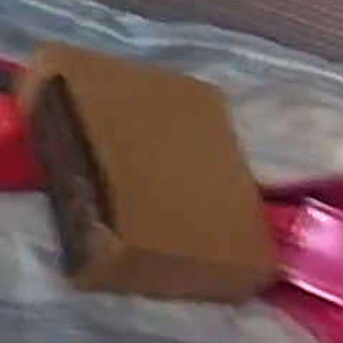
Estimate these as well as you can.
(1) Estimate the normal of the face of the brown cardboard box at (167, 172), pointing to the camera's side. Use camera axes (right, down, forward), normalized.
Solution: x=0.62, y=-0.53, z=-0.58
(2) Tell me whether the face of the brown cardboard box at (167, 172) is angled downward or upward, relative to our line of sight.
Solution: Up
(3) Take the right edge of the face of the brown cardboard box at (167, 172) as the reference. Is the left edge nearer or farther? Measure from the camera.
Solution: Nearer
